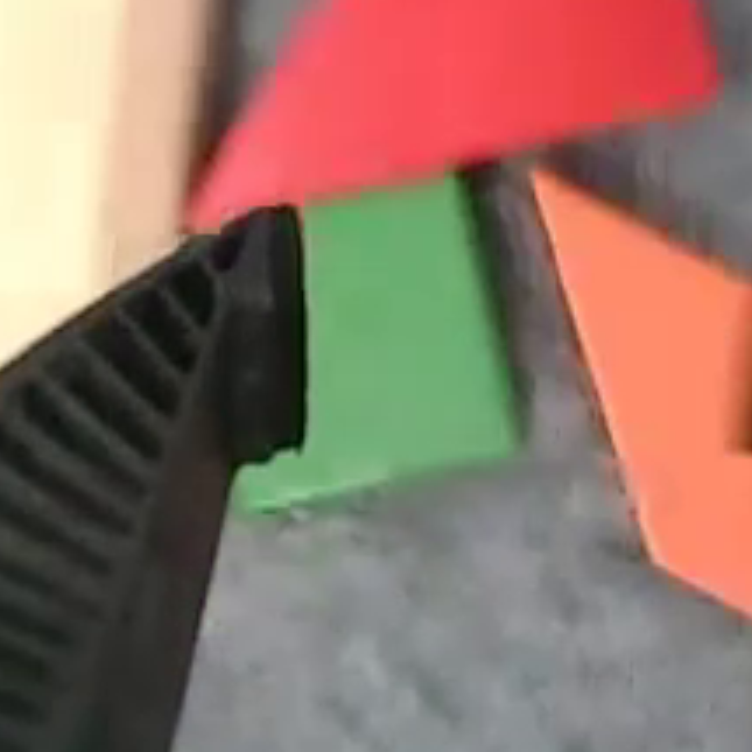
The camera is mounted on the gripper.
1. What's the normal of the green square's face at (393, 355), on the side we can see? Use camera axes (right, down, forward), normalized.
[-0.21, 0.07, -0.98]
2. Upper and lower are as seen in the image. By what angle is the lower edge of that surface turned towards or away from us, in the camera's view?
4° away from us
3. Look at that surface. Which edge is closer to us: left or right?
The right edge
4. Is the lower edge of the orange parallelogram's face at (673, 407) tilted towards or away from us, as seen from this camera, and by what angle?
3° away from us
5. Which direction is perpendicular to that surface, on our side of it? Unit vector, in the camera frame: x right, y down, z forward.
[-0.15, 0.03, -0.99]
